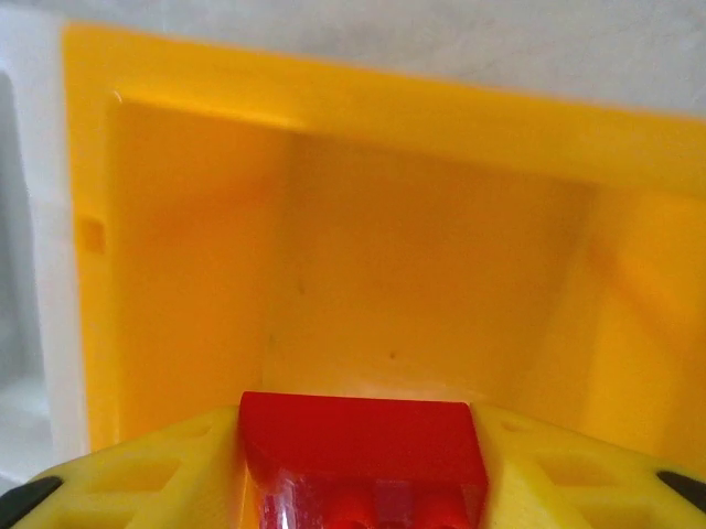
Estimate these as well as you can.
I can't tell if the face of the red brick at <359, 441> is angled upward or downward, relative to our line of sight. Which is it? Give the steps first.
Normal (right, down, forward): [0.03, -0.83, -0.55]
Result: up
